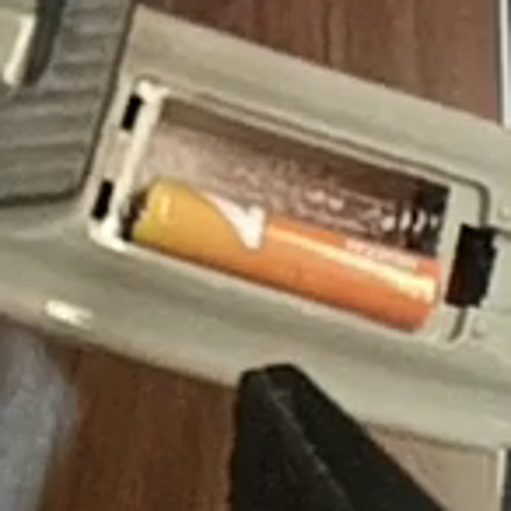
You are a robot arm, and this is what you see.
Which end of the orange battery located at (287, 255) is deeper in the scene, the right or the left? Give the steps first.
Ends: left (137, 208); right (438, 300)
Axis, right to left (right, down, forward): (-0.94, -0.31, -0.17)
Result: Right
